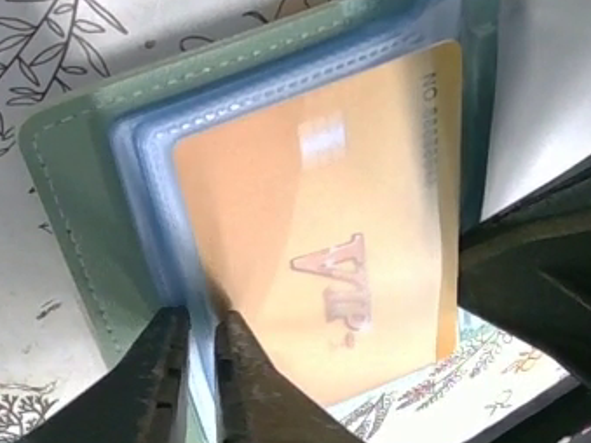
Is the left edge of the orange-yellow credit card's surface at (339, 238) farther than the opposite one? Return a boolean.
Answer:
false
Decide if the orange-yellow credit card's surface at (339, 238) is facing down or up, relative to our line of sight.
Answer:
down
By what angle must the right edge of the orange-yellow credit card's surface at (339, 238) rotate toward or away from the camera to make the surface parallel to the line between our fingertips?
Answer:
turn it toward the camera by 19 deg
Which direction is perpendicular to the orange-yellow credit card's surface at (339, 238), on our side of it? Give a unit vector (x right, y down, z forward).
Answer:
x=0.42, y=0.49, z=-0.77
